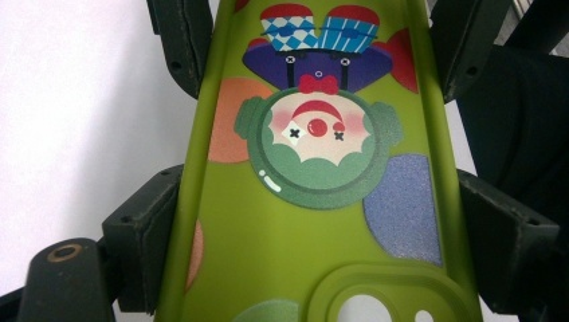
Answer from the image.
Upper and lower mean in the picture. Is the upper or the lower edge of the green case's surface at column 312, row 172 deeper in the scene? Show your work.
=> Normal (right, down, forward): (-0.01, -0.37, -0.93)
Result: the upper edge
